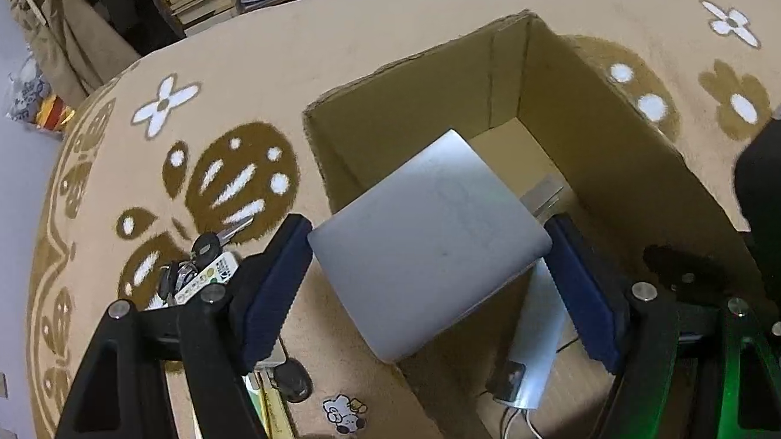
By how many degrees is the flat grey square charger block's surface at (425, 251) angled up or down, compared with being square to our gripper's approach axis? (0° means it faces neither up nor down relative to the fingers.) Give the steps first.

Normal (right, down, forward): (-0.24, -0.18, -0.95)
Fingers: (0.08, -0.51, 0.86)
Result: Up by 41°.

